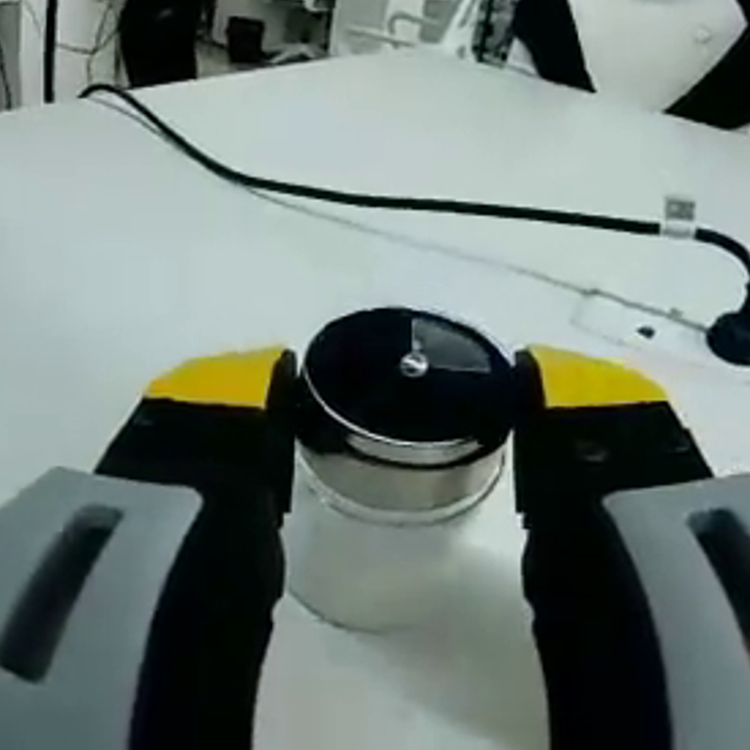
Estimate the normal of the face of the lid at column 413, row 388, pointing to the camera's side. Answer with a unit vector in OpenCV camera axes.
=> x=0.10, y=-0.70, z=-0.71
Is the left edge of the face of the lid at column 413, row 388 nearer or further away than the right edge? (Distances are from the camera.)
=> Nearer
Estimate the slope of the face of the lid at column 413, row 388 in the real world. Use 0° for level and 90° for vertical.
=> 3 degrees
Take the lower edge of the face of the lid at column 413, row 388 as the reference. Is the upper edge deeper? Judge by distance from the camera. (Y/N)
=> Y
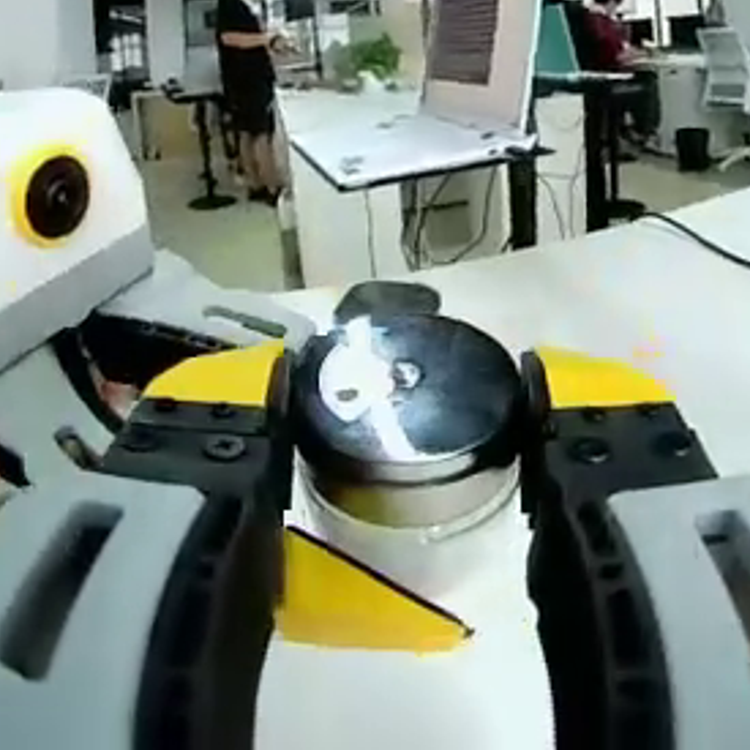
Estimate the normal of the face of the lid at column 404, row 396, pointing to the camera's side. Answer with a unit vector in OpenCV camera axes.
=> x=0.00, y=-0.64, z=-0.76
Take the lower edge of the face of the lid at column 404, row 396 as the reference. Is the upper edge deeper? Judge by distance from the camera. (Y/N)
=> Y
